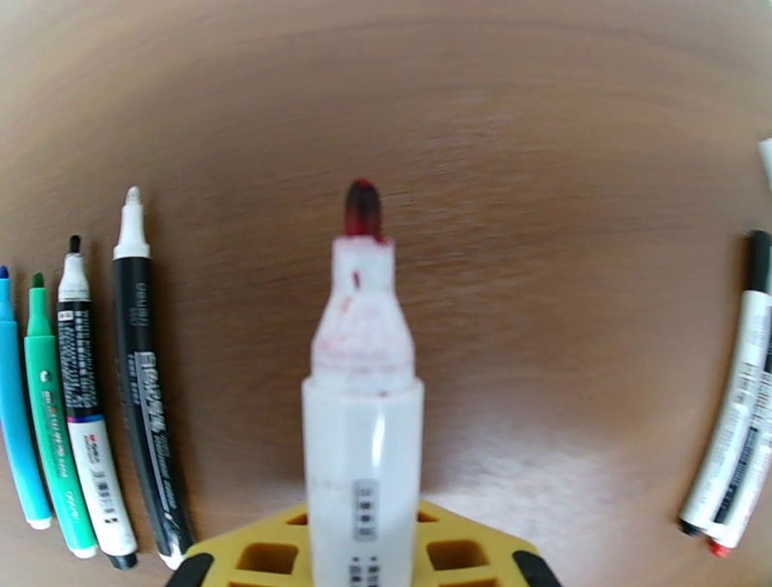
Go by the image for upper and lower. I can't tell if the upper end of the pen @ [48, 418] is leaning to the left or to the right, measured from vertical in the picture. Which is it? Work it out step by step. Ends: upper [38, 273]; lower [87, 557]
Result: To the left
